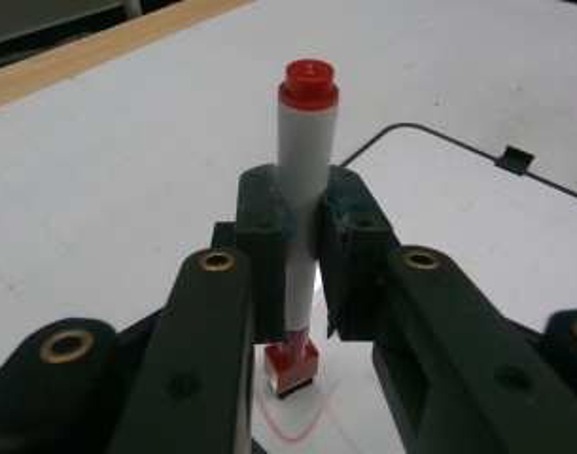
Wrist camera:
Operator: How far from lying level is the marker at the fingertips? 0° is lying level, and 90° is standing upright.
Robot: 73 degrees.
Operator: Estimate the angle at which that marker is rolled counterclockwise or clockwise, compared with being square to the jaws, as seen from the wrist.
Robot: 0 degrees.
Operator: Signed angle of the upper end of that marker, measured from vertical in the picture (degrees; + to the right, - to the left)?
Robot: 2
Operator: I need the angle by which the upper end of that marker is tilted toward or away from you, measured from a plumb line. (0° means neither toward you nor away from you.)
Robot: Away from me by 17 degrees.
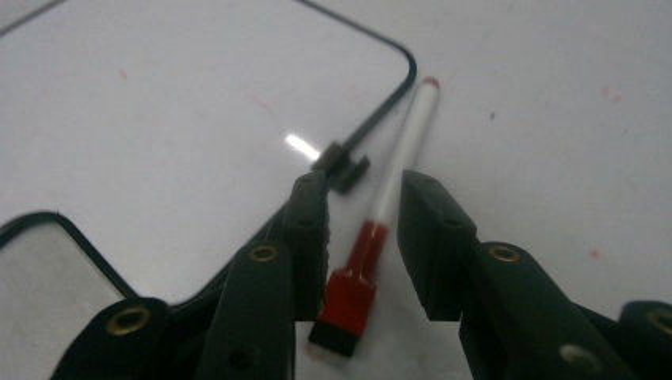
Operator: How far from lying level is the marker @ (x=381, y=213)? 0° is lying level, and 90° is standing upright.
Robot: 2 degrees.
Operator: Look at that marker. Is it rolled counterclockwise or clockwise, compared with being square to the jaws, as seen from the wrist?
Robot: Clockwise.
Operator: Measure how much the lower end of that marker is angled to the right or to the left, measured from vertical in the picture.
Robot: To the left by 21 degrees.
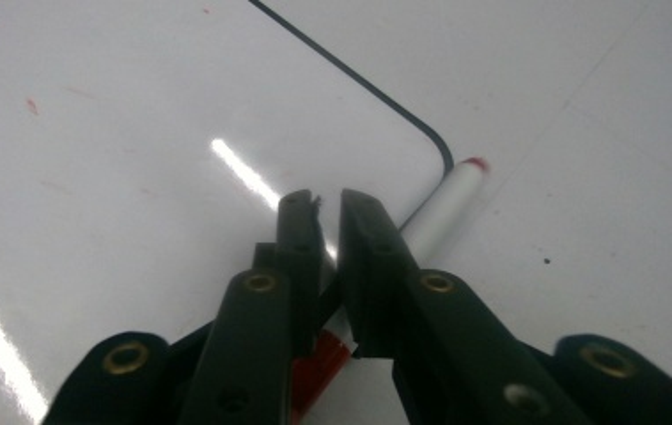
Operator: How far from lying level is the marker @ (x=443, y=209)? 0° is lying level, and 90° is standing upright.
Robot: 2 degrees.
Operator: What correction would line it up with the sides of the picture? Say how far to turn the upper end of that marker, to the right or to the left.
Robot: Turn it to the left by 37 degrees.
